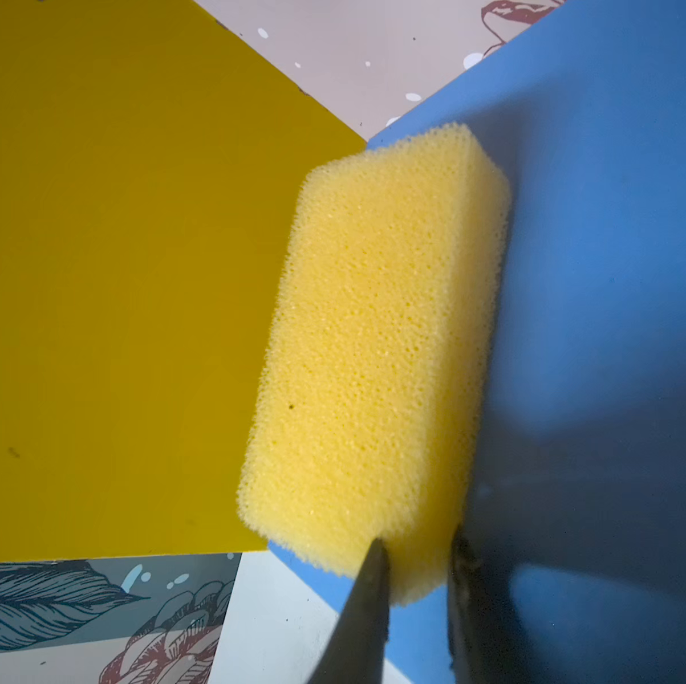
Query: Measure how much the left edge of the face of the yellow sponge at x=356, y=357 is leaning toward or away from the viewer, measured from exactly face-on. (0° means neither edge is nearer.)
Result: 43 degrees away from the viewer
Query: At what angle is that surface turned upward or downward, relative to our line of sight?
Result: 14 degrees upward
